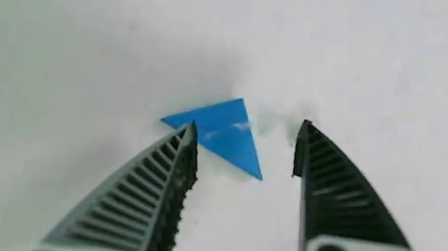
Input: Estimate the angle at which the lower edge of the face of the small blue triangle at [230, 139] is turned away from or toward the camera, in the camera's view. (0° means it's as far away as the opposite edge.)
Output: Away from the camera by 6°.
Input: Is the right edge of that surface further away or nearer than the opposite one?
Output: Further away.
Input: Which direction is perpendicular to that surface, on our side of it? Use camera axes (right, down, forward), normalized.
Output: (0.13, 0.07, -0.99)
